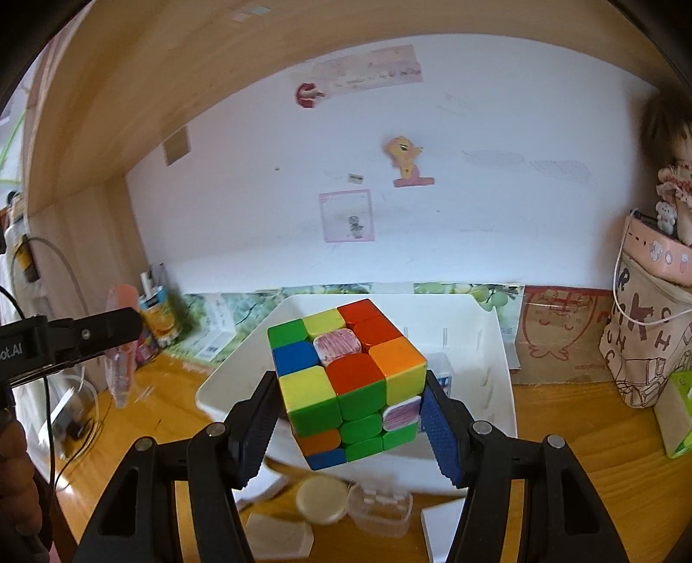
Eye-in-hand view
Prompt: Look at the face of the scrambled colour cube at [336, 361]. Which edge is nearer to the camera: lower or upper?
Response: Lower.

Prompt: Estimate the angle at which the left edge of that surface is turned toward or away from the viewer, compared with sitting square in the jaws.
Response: 6° away.

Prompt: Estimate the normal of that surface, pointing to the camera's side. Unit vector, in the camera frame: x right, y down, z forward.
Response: [-0.11, -0.86, -0.49]

